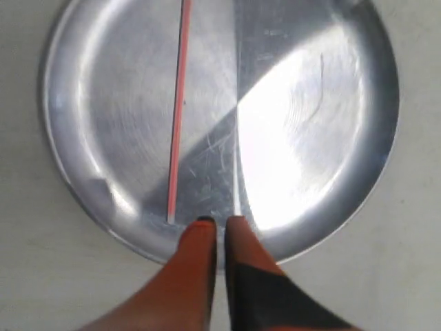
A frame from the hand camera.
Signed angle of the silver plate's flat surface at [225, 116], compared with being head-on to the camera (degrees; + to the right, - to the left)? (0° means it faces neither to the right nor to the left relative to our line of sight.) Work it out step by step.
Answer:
Normal (right, down, forward): x=0.21, y=0.16, z=-0.96
Result: 13
